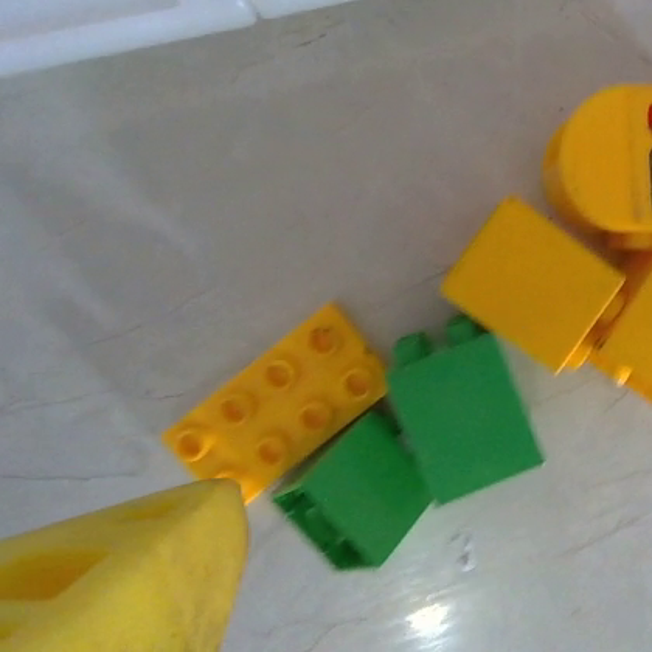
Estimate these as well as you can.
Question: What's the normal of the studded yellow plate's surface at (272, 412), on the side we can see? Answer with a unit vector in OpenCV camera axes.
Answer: x=-0.21, y=0.05, z=-0.98

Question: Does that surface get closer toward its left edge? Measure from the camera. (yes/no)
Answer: no

